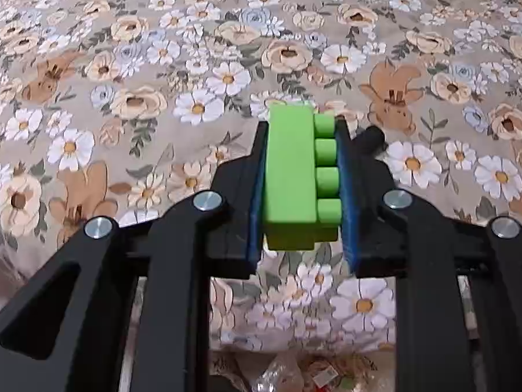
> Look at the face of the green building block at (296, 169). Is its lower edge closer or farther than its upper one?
closer
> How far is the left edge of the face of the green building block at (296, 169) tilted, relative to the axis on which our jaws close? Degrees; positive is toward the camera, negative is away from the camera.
1
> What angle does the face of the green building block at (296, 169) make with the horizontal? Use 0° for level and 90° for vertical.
3°
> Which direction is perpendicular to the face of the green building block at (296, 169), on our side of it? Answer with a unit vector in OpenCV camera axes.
(-0.06, -0.46, -0.89)
